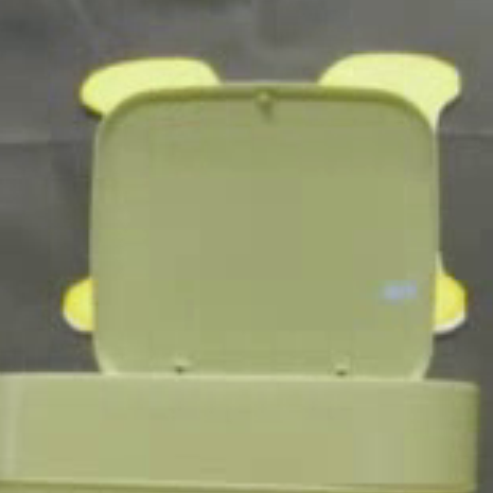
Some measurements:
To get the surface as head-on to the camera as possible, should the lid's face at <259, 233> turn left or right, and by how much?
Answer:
Turn it right by 1 deg
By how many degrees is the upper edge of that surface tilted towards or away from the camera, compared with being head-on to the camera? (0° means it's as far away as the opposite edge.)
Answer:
Away from the camera by 10 deg
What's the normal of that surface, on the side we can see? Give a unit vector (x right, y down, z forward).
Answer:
[-0.04, -0.17, -0.99]
